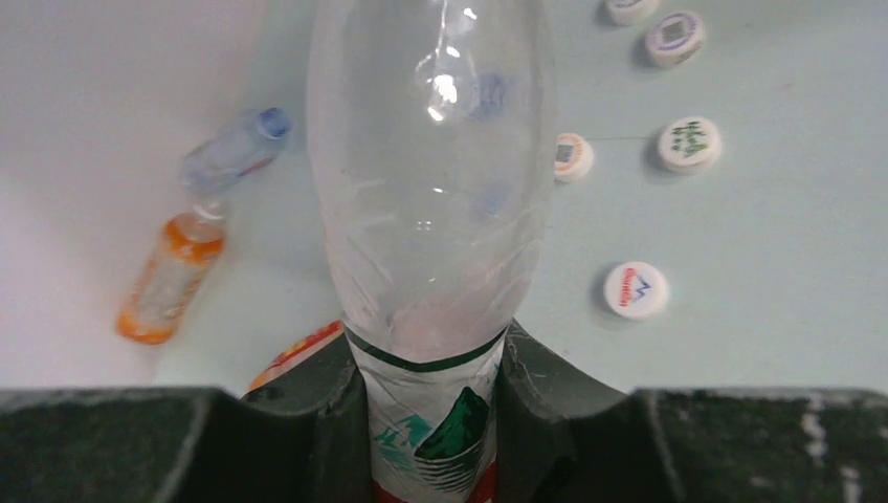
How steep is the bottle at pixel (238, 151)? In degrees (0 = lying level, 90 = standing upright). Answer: 2 deg
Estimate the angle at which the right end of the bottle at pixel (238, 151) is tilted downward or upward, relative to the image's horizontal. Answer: 35 deg up
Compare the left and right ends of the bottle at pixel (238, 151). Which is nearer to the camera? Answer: right
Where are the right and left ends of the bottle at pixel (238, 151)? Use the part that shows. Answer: (287, 117) and (185, 187)
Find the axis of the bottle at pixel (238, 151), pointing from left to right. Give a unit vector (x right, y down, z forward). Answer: [0.82, -0.29, -0.50]
